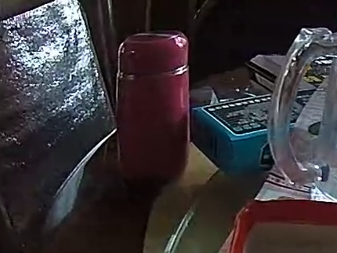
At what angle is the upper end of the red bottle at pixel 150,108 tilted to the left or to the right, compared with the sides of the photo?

0°

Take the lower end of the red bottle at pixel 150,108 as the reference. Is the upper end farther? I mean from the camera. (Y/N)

N

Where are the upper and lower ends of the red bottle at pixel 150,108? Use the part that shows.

153,32 and 153,184

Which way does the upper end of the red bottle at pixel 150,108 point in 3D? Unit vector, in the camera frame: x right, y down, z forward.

x=-0.06, y=-0.96, z=-0.28

